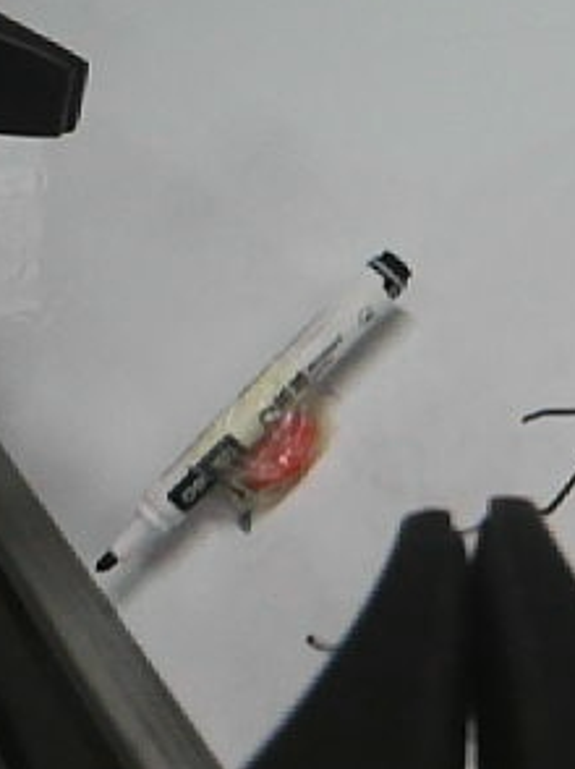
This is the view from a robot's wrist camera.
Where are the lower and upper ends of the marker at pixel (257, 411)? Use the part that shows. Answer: (97, 571) and (404, 263)
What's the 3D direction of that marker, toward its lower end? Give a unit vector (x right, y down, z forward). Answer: [-0.70, 0.71, -0.02]
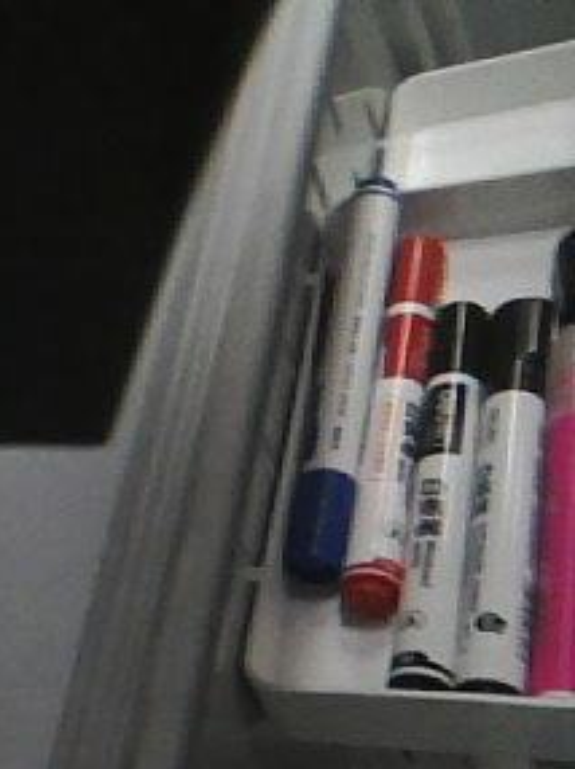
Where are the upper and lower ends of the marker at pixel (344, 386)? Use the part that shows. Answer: (380, 178) and (310, 582)
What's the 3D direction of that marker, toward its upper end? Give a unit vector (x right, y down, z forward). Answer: [0.12, -0.78, 0.61]
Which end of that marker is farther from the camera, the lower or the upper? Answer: The upper end.
